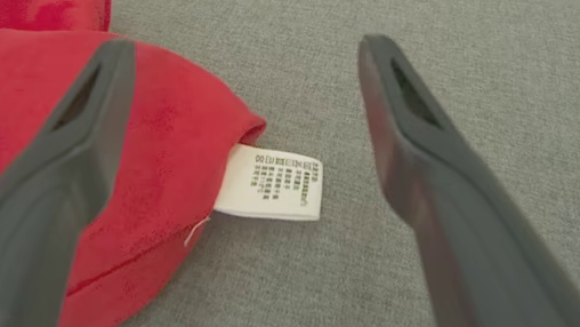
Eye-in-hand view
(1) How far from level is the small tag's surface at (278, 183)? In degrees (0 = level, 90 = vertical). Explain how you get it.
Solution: Normal (right, down, forward): x=0.17, y=-0.69, z=-0.70
Up: x=0.02, y=-0.64, z=-0.77
Result: 9°.
